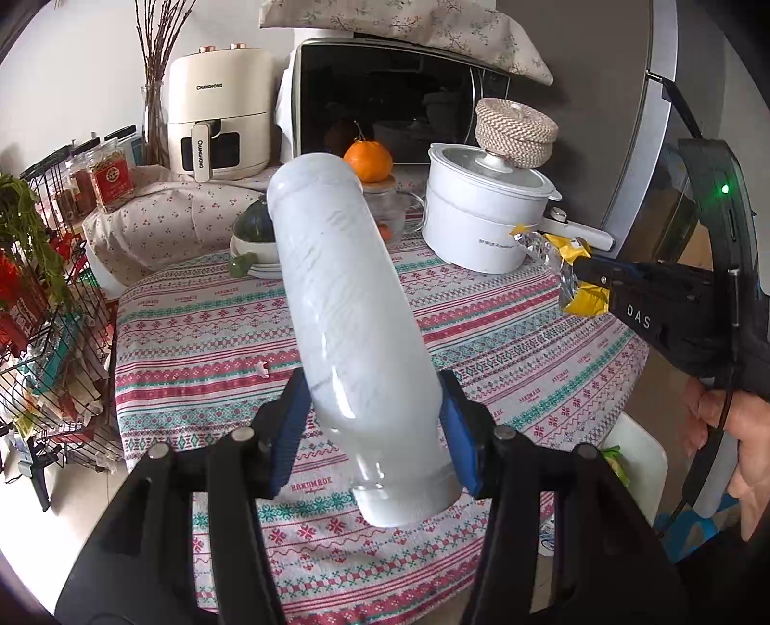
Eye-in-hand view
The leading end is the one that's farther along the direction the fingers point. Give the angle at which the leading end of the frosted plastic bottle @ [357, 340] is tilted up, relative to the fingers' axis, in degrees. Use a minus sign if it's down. 54
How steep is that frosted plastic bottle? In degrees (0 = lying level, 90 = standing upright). 23°
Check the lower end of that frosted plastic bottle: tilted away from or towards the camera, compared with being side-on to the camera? towards the camera
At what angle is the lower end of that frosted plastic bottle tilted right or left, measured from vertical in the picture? right by 18°
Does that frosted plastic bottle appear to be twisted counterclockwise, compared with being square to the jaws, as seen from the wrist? yes
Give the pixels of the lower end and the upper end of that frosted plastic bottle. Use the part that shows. [420, 520] and [301, 155]
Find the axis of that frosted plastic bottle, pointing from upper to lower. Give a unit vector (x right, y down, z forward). x=0.33, y=0.90, z=-0.28
